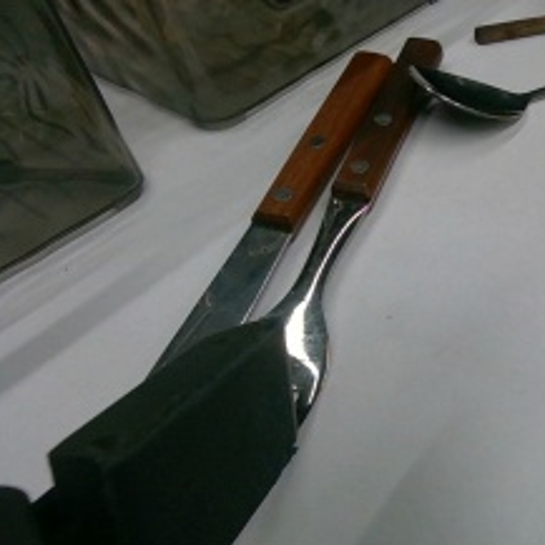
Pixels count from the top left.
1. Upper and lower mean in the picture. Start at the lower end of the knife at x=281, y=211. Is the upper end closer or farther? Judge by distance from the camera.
Farther
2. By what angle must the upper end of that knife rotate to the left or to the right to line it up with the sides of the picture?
Turn it left by 32 degrees
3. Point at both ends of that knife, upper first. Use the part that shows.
x=381, y=53 and x=177, y=377
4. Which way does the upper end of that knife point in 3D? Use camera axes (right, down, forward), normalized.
x=0.43, y=-0.78, z=0.46
